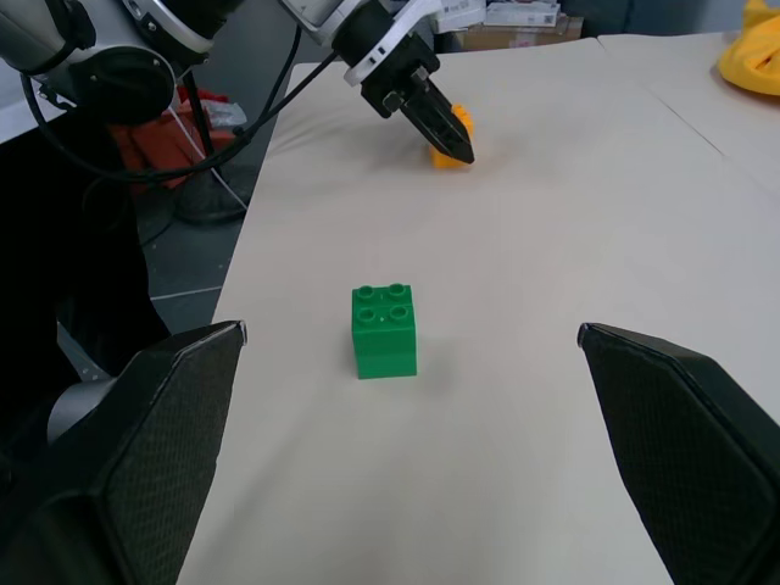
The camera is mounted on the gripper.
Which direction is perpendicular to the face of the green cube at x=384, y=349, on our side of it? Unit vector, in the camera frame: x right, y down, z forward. (0.04, 0.66, -0.75)
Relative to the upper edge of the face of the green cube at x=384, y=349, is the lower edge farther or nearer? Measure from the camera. farther
